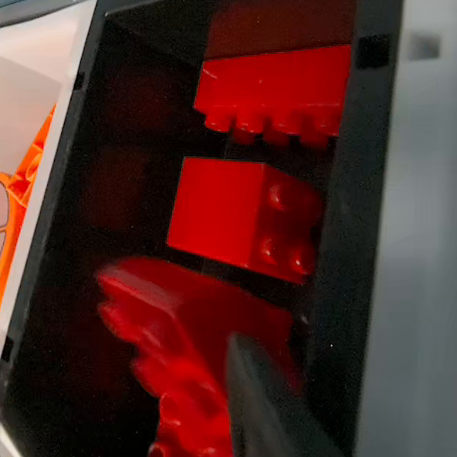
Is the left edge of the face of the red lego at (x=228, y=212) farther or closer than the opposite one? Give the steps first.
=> Normal (right, down, forward): x=-0.60, y=-0.22, z=-0.77
Result: farther
